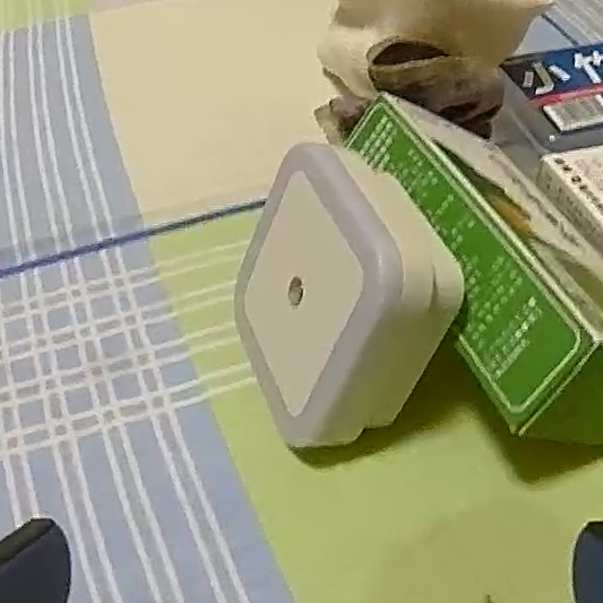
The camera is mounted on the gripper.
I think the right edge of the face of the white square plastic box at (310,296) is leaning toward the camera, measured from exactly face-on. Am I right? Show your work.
Normal (right, down, forward): [-0.86, -0.07, -0.51]
Result: Yep
